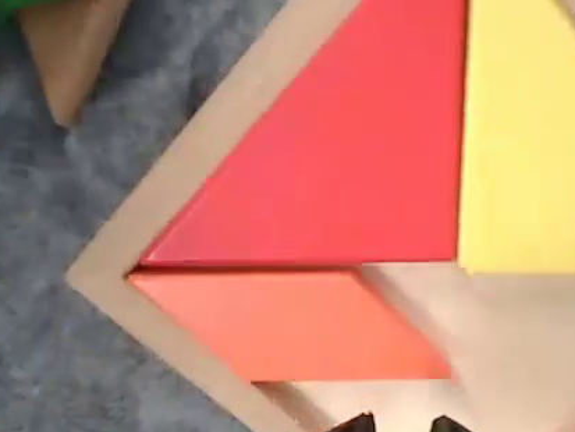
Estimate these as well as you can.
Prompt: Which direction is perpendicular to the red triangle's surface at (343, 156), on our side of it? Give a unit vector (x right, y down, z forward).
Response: x=-0.19, y=0.12, z=-0.98

